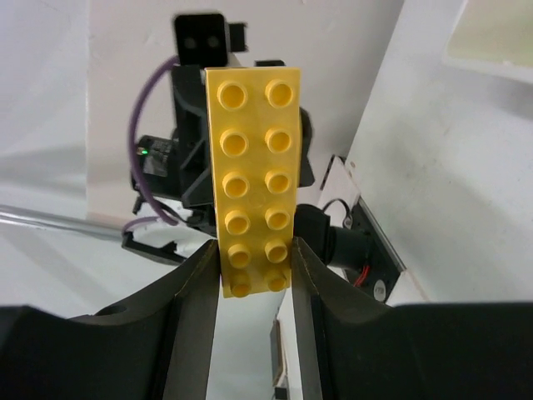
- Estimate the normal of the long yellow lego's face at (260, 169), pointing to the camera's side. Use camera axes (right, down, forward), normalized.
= (0.14, 0.40, -0.91)
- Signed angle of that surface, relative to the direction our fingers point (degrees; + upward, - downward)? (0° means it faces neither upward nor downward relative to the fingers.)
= 26
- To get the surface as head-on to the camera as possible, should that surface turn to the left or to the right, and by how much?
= Turn it left by 7°.
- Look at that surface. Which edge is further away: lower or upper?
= Lower.
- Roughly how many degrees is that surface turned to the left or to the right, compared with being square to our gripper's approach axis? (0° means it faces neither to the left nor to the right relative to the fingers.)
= Right by 9°.
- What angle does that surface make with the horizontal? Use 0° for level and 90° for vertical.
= 85°.
